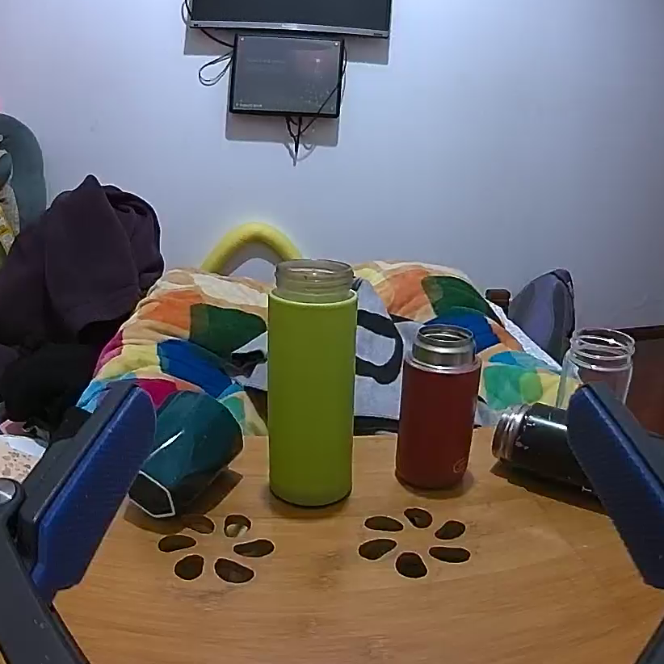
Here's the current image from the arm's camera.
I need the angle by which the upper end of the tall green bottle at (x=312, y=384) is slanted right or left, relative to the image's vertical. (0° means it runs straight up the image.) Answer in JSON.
{"direction": "right", "degrees": 2}
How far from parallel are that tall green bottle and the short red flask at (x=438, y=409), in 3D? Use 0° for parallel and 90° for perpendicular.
3°.
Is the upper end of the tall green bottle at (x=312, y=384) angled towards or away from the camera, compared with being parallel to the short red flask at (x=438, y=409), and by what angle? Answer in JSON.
{"direction": "towards", "degrees": 3}
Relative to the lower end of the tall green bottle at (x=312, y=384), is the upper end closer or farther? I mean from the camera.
Closer.
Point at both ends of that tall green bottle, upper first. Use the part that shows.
(x=316, y=259) and (x=309, y=508)
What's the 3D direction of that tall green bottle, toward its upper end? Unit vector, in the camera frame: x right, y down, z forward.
x=0.05, y=-0.95, z=-0.30
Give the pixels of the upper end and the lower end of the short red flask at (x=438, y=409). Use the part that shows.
(x=447, y=325) and (x=427, y=492)
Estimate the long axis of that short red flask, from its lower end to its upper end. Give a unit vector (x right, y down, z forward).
x=0.06, y=-0.97, z=-0.25
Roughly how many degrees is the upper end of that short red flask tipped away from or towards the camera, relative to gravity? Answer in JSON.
{"direction": "away", "degrees": 4}
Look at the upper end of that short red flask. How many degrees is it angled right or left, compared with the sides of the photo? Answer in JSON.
{"direction": "right", "degrees": 7}
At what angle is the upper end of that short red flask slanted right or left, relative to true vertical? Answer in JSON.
{"direction": "none", "degrees": 0}
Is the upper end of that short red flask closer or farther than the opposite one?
Closer.
